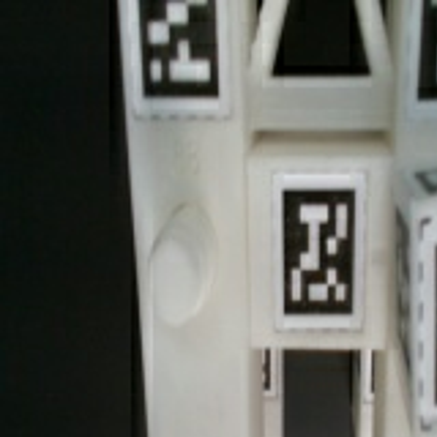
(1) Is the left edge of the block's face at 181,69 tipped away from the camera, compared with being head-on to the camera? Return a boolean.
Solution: True
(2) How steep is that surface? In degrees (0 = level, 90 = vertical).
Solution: 2 degrees.
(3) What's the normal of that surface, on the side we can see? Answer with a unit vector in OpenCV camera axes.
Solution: (-0.25, 0.23, -0.94)
